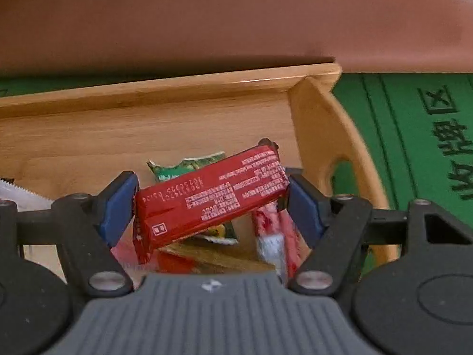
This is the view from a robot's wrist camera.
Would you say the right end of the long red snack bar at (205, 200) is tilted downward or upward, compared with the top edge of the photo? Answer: Upward.
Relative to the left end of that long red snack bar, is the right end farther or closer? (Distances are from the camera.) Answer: Farther.
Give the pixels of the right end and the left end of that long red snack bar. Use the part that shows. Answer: (285, 166) and (124, 229)
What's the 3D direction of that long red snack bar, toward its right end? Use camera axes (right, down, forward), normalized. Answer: x=0.90, y=-0.37, z=0.24
